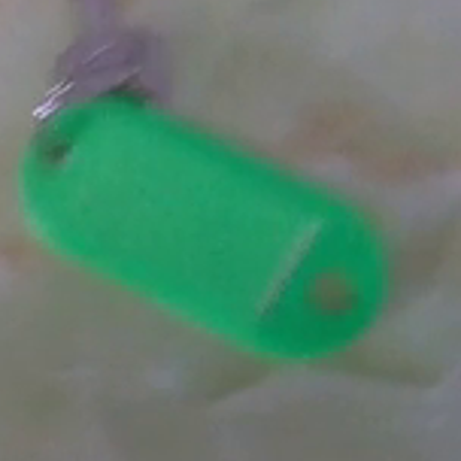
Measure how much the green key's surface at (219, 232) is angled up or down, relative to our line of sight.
Up by 8 degrees.
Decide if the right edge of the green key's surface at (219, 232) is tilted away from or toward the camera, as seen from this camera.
Away from the camera.
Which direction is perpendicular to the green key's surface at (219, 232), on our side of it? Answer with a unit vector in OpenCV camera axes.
[0.21, -0.14, -0.97]
